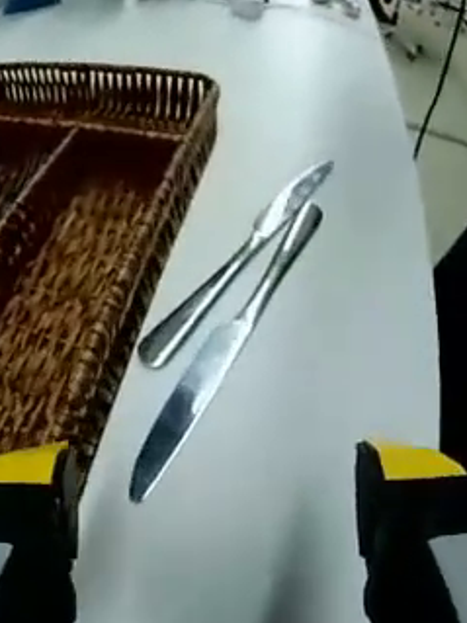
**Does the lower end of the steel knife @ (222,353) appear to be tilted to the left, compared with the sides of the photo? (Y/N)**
Y

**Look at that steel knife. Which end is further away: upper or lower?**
Upper.

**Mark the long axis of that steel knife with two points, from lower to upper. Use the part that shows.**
(123,495) and (316,206)

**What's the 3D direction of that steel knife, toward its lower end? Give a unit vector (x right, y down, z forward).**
[-0.49, 0.72, -0.49]

